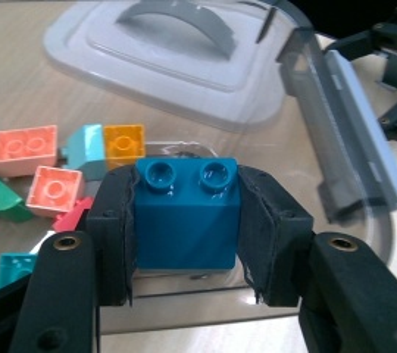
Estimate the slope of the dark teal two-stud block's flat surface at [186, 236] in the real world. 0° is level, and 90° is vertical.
42 degrees
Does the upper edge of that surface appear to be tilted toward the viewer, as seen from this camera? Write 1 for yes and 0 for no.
1
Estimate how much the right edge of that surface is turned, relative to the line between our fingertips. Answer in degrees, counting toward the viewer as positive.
0
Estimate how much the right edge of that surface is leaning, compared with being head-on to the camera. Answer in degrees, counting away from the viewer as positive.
5
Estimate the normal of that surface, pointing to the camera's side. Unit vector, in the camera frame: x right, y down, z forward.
[0.12, 0.27, -0.96]
